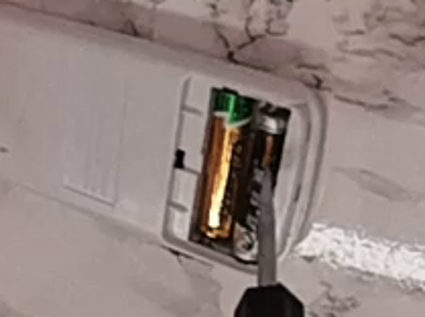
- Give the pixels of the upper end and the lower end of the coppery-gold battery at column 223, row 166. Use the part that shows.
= column 235, row 91 and column 211, row 241
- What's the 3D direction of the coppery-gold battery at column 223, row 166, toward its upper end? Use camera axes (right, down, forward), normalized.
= [0.14, -0.91, -0.39]
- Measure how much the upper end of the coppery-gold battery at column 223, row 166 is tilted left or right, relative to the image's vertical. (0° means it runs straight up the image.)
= Right by 9°.
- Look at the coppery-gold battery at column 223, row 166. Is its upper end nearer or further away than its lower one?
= Nearer.
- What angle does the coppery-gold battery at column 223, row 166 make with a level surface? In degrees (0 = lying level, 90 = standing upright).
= 1°.
